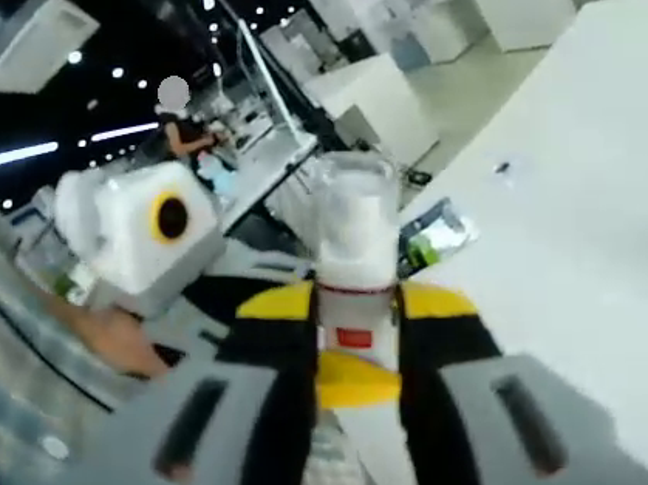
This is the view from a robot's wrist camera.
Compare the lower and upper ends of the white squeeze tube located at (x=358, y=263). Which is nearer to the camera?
upper
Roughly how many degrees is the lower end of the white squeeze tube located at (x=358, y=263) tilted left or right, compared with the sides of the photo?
left by 2 degrees
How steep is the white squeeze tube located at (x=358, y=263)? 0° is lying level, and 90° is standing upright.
50 degrees
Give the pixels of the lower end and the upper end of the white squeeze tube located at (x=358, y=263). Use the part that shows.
(x=355, y=370) and (x=361, y=153)
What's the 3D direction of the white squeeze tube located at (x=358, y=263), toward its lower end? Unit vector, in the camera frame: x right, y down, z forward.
(0.00, 0.94, 0.35)
